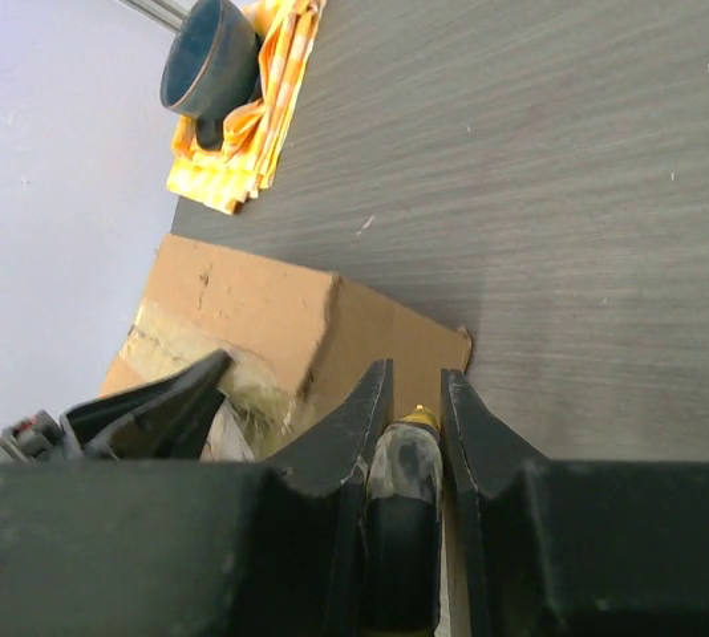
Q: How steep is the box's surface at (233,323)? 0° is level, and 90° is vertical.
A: 4°
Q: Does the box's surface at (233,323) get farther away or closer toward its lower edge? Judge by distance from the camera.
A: Closer
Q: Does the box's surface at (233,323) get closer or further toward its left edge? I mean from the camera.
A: Further
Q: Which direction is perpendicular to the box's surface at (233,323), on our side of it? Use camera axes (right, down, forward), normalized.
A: (-0.72, -0.27, -0.64)
